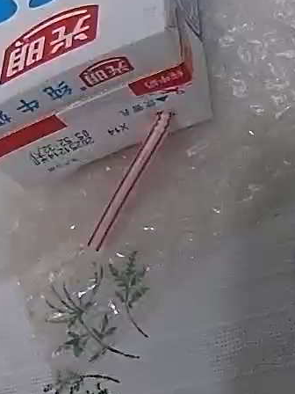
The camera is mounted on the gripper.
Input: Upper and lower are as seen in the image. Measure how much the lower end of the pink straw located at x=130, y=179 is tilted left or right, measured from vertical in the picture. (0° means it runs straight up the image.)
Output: 30° left
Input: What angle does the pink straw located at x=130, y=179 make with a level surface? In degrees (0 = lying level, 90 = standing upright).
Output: 18°
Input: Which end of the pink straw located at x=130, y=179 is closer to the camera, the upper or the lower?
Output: Upper
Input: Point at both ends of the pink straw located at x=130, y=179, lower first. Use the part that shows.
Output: x=92, y=247 and x=171, y=112
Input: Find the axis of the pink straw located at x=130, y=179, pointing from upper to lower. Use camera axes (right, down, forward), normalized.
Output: [-0.50, 0.84, 0.23]
